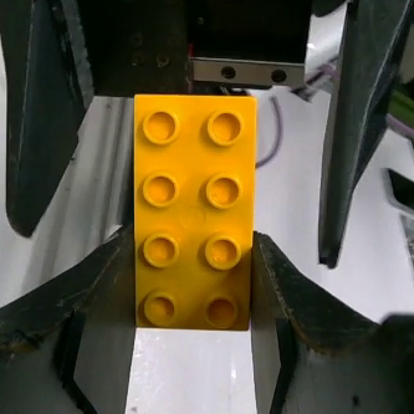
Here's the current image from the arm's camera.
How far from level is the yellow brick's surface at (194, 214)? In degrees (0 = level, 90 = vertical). 50°
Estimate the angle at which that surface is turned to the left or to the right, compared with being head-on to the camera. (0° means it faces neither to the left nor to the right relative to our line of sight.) To the left by 4°
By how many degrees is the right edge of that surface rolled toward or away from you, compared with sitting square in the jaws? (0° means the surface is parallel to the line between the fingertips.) Toward me by 1°
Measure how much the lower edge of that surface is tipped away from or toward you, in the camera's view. Away from me by 7°
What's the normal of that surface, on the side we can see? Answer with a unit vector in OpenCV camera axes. (-0.04, 0.11, -0.99)
